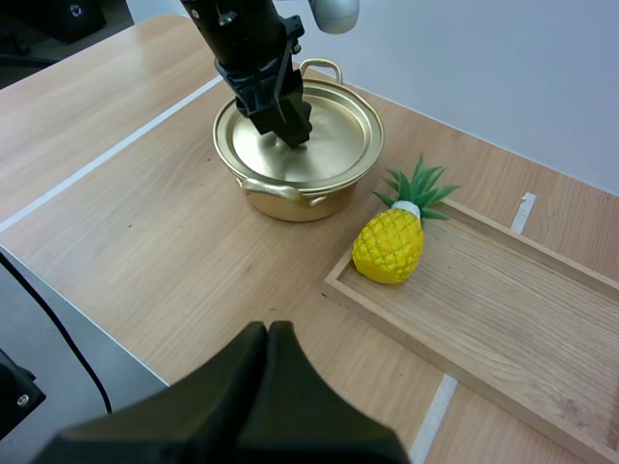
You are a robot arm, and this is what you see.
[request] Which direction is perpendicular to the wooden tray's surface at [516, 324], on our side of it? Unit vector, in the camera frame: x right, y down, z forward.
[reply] x=0.03, y=-0.58, z=-0.82
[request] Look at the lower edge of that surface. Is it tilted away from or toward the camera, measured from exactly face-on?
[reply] Toward the camera
